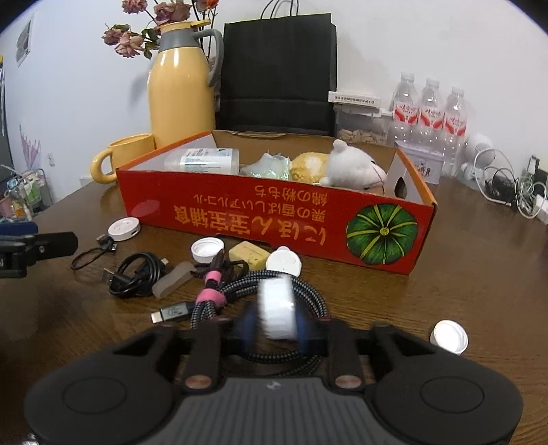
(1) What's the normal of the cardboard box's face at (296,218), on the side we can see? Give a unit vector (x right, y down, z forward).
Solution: (-0.30, 0.50, -0.81)
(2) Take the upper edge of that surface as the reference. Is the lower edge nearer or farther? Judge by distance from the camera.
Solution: farther
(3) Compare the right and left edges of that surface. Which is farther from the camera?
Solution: left
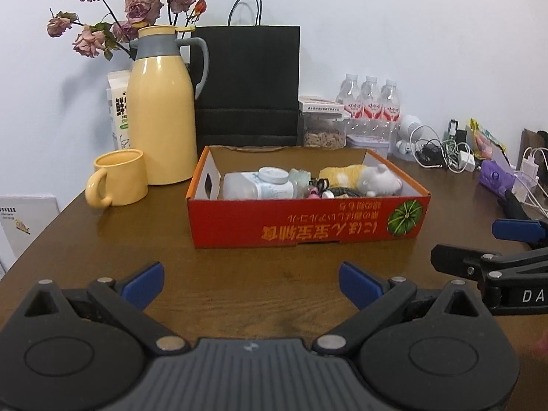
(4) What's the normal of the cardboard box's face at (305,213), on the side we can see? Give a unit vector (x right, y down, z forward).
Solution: (0.12, 0.51, -0.85)
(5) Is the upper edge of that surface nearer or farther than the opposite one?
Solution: nearer
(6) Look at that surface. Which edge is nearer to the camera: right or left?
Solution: left
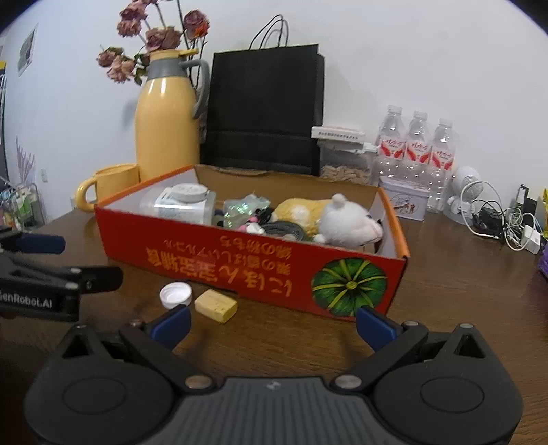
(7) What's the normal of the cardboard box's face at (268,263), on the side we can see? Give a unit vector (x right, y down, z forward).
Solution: (-0.29, 0.41, -0.87)
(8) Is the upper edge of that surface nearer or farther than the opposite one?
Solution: nearer
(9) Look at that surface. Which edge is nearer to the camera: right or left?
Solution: right
